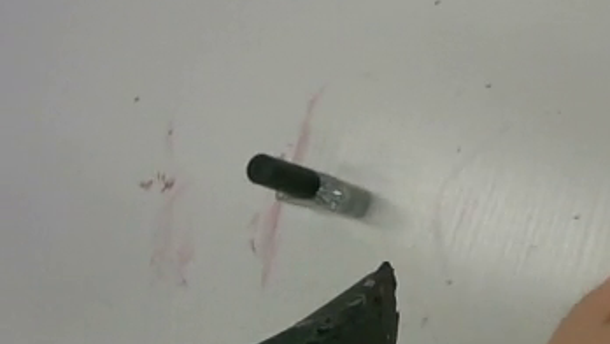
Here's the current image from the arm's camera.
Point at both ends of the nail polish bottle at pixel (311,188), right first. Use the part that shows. (371,207) and (247,167)
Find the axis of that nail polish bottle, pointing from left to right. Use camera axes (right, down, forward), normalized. (0.74, 0.27, 0.61)
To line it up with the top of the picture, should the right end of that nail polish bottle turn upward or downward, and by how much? turn it up by 18°
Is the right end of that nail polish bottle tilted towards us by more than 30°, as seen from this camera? no
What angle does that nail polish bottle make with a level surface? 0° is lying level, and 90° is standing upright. 74°
